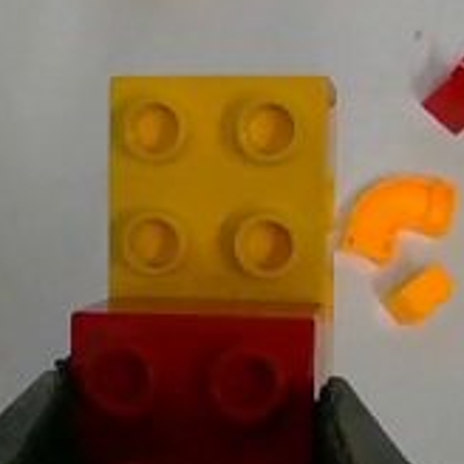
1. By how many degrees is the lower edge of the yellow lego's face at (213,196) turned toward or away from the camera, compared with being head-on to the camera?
Toward the camera by 3 deg
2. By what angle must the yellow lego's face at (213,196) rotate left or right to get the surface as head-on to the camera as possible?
Turn it right by 8 deg
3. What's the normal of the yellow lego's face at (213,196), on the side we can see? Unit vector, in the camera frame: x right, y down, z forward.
x=-0.13, y=-0.03, z=-0.99
